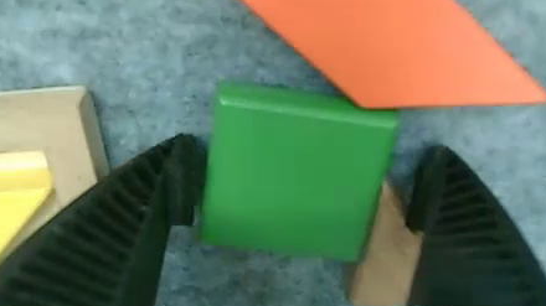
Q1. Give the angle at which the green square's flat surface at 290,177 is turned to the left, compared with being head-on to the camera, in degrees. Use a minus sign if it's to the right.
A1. -2

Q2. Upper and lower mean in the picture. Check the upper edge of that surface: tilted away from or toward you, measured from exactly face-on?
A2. Toward.

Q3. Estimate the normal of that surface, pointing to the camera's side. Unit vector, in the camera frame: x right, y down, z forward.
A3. [0.00, 0.53, -0.85]

